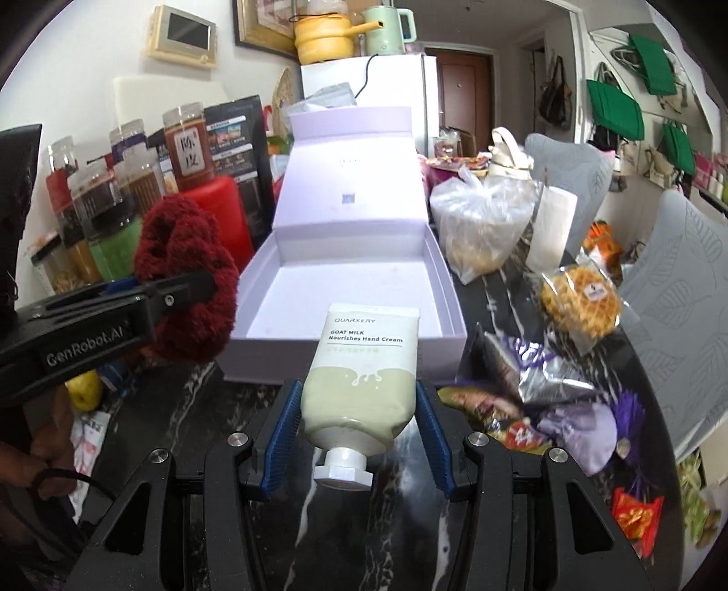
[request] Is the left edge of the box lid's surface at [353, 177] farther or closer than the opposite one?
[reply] Farther
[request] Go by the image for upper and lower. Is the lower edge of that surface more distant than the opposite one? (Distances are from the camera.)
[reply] Nope
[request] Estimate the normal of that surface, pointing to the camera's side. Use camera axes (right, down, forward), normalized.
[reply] (-0.08, -0.39, -0.92)
